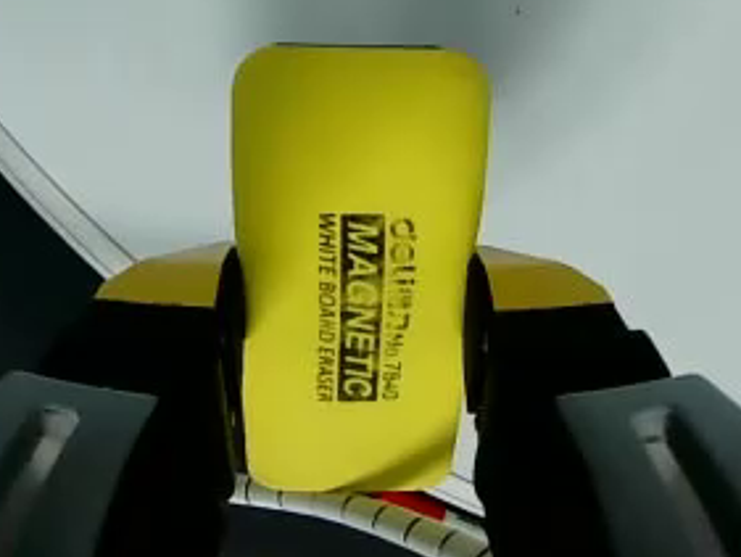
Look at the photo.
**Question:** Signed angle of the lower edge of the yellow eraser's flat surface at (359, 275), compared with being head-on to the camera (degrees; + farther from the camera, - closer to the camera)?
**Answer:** 21

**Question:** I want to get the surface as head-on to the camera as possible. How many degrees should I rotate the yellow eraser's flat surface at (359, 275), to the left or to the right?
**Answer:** turn it to the left by 2 degrees

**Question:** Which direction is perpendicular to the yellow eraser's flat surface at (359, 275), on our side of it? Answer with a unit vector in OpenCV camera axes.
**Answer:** (0.05, 0.37, -0.93)

